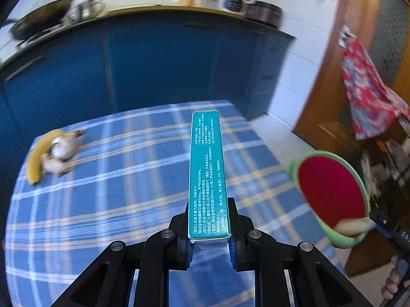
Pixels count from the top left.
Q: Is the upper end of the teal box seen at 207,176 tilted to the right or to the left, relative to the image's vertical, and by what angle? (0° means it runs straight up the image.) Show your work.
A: Ends: upper 203,110; lower 211,242
Result: To the left by 3 deg.
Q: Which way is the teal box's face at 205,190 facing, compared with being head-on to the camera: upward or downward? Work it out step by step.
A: Normal (right, down, forward): x=-0.09, y=-0.59, z=-0.80
Result: Upward.
